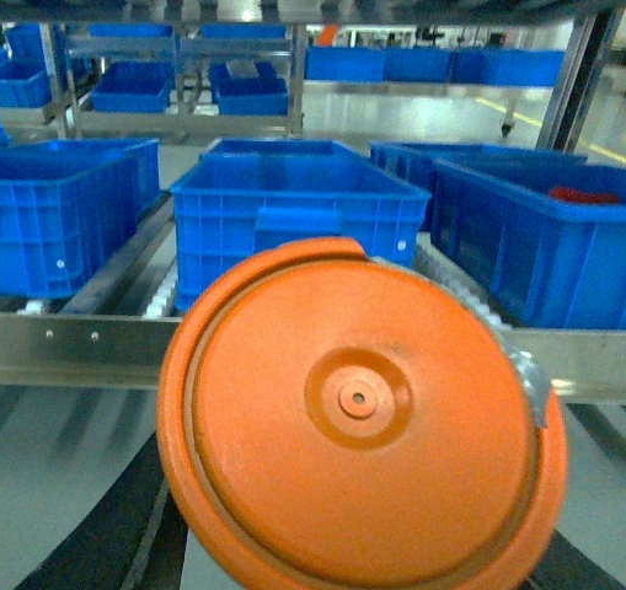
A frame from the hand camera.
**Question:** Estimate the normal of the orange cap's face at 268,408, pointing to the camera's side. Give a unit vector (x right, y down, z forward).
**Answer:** [0.13, -0.16, -0.98]

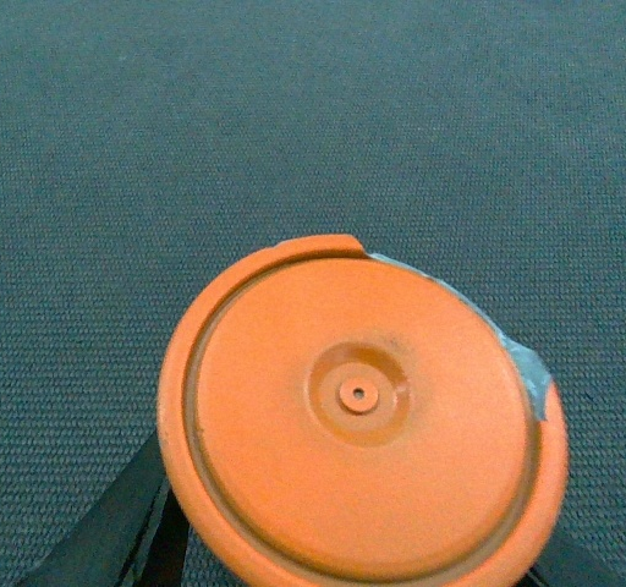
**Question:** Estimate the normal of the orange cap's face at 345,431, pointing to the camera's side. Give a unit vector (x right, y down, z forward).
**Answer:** [0.12, -0.40, -0.91]

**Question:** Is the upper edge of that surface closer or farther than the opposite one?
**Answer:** farther

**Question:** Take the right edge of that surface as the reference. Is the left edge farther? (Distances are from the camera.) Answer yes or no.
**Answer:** no

